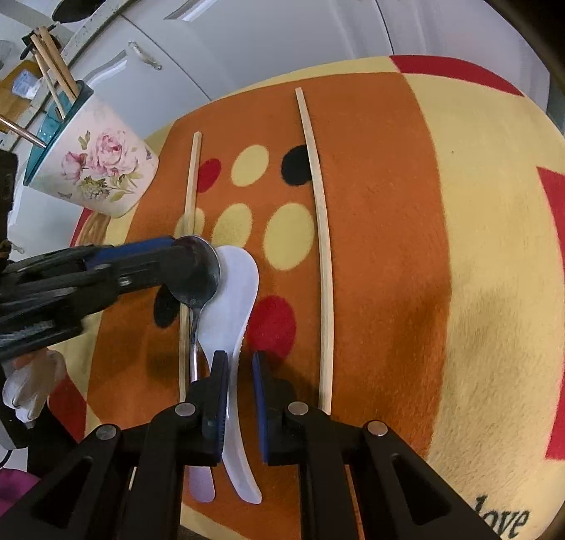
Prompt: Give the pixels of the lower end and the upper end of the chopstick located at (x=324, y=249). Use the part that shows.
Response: (x=324, y=414) and (x=298, y=87)

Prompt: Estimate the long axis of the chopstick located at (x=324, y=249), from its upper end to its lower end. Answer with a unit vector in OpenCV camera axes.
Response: [-0.01, 0.93, -0.36]

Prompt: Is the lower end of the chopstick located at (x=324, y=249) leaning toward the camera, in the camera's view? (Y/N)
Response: Y

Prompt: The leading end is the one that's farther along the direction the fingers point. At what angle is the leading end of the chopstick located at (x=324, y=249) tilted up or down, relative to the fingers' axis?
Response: 60 deg up

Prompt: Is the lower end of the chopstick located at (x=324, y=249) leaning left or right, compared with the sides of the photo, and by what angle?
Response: 4 deg right

